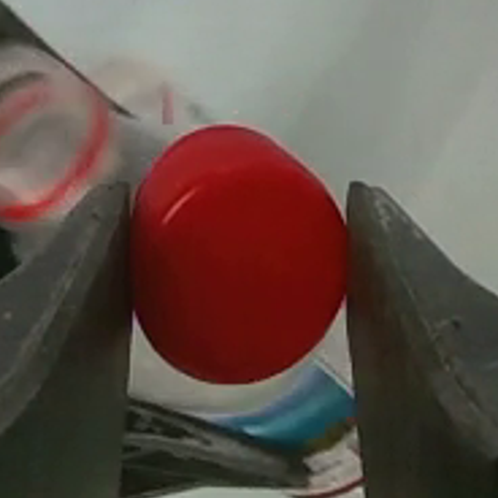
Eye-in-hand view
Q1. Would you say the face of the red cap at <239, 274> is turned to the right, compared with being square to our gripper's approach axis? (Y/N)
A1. Y

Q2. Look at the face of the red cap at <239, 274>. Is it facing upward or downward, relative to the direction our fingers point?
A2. Upward

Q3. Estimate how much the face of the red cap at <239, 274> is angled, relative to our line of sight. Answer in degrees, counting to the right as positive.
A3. 10

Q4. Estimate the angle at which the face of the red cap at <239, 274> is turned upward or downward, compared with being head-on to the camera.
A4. 17 degrees downward

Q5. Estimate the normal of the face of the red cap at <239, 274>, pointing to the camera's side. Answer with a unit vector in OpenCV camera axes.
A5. [0.18, 0.27, -0.95]

